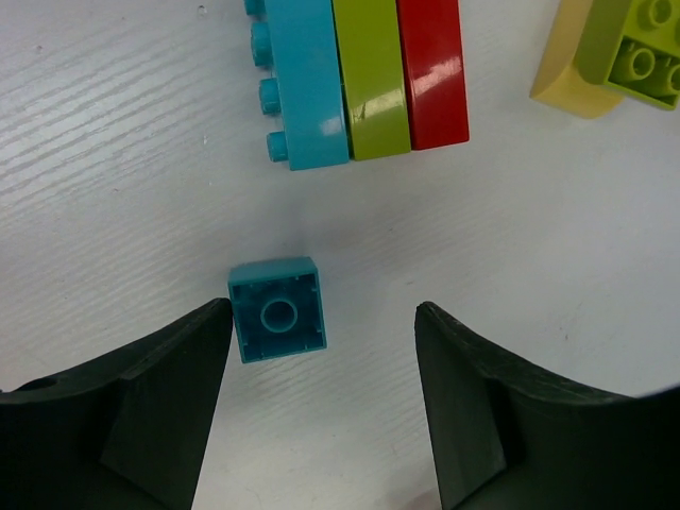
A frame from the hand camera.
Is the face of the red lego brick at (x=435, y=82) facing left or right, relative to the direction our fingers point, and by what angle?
right by 15 deg
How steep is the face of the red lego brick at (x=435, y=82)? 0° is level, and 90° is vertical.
1 deg
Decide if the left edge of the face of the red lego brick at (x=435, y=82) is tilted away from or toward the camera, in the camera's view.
toward the camera
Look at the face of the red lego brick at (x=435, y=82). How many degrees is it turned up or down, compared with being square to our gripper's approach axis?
up by 36 deg
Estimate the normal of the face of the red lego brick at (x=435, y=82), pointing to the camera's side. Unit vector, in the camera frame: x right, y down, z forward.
x=0.22, y=0.24, z=-0.95
